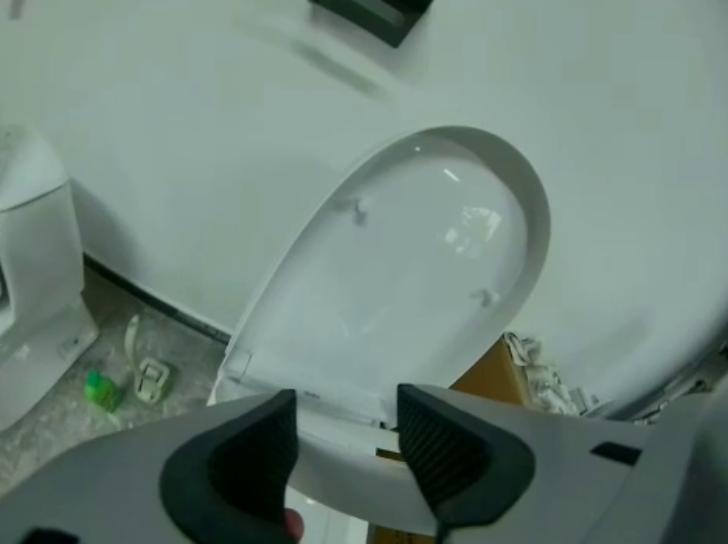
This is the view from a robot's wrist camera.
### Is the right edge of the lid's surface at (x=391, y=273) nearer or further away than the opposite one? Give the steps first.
Normal (right, down, forward): x=0.08, y=0.49, z=-0.87
Result: further away

